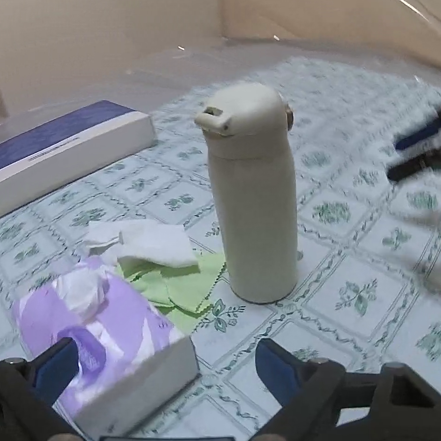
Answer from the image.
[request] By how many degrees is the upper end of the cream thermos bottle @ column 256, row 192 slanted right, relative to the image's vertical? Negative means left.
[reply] -5
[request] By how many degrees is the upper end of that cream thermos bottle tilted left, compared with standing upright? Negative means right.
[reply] 1
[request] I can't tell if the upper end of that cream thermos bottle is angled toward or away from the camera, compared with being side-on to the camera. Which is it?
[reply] Toward
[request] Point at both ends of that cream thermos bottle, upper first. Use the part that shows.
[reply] column 243, row 81 and column 262, row 304
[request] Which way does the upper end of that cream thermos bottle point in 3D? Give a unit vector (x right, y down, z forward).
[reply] (-0.12, -0.82, -0.56)
